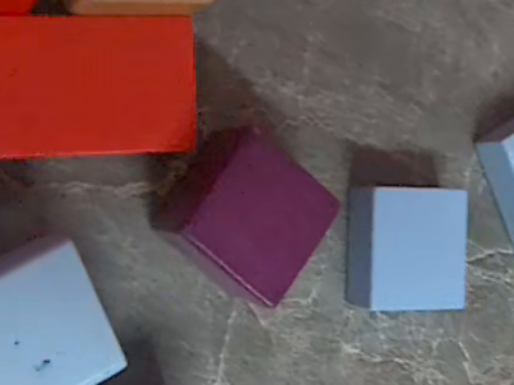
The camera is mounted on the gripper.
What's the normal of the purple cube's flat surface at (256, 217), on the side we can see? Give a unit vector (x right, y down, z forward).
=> x=0.36, y=0.01, z=-0.93
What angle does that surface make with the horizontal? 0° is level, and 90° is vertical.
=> 1°.
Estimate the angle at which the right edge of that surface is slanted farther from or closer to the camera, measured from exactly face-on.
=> 21° farther from the camera.
